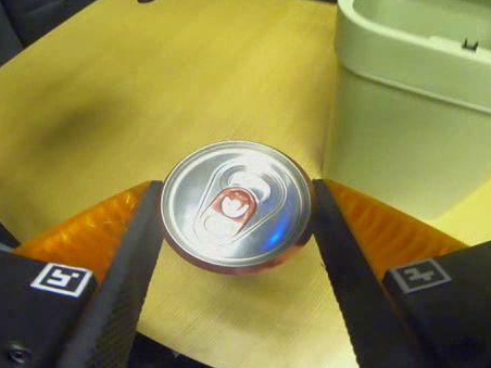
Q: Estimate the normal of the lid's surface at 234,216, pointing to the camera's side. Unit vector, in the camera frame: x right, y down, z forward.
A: x=0.02, y=-0.14, z=-0.99
